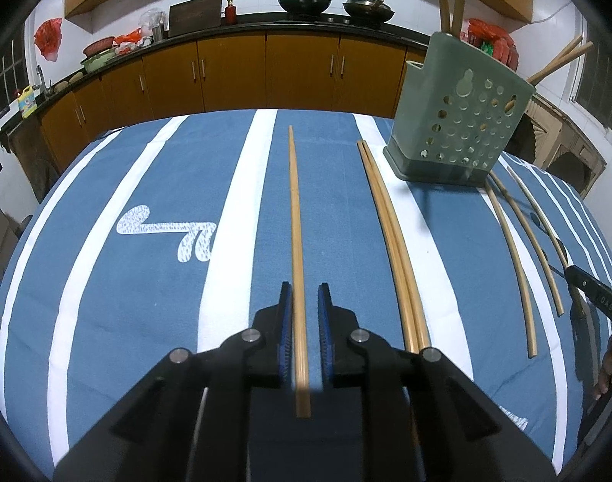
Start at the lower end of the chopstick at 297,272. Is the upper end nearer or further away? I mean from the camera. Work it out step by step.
Ends: upper 292,125; lower 305,418
Axis, lower to upper (right, down, forward): [-0.06, -0.79, 0.60]
Result: further away
